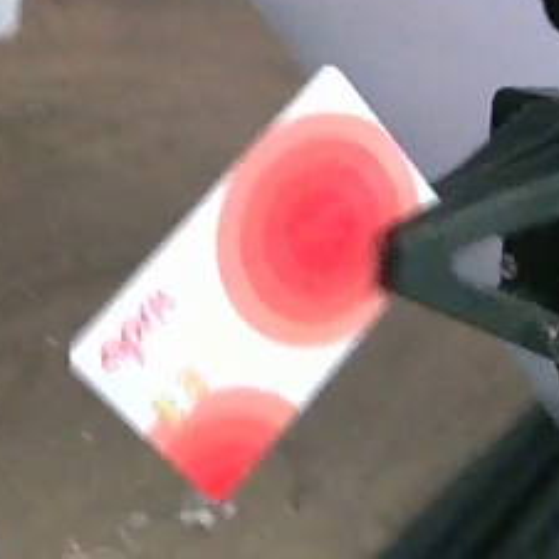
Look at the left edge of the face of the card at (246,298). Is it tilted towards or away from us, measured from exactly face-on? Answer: Towards.
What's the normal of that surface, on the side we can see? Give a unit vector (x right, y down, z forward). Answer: x=0.49, y=0.30, z=-0.82
